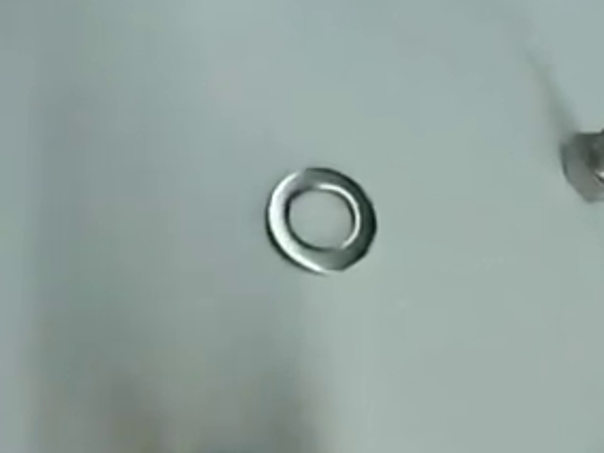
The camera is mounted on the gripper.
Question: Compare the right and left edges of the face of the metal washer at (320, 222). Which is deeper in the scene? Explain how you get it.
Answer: Normal (right, down, forward): [0.14, -0.39, -0.91]
Result: right

